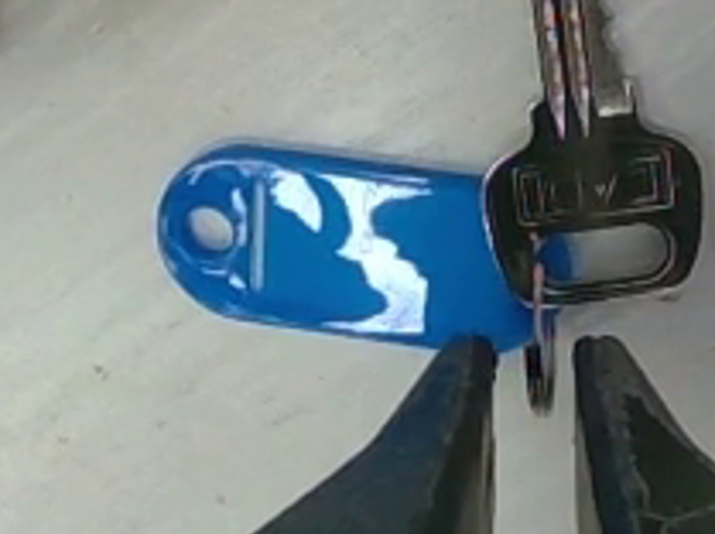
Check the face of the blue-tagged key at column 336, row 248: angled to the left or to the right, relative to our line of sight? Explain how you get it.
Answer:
Normal (right, down, forward): [-0.24, 0.39, -0.89]
Result: to the left
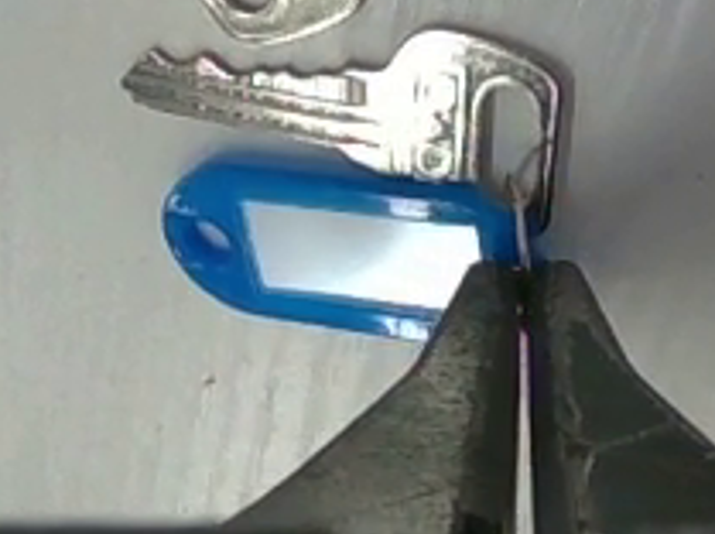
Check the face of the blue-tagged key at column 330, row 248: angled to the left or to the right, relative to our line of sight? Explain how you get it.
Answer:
Normal (right, down, forward): [-0.36, 0.54, -0.76]
Result: to the left
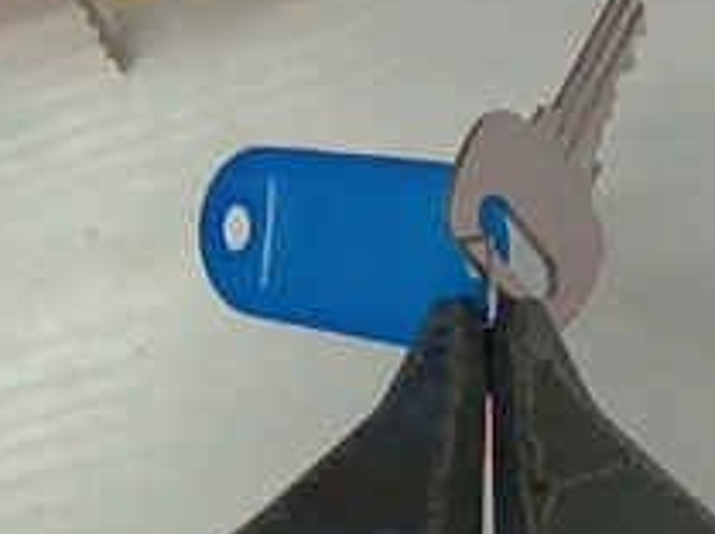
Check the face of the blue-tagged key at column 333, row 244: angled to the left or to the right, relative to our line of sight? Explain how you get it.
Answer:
Normal (right, down, forward): [-0.62, -0.06, -0.78]
Result: to the left
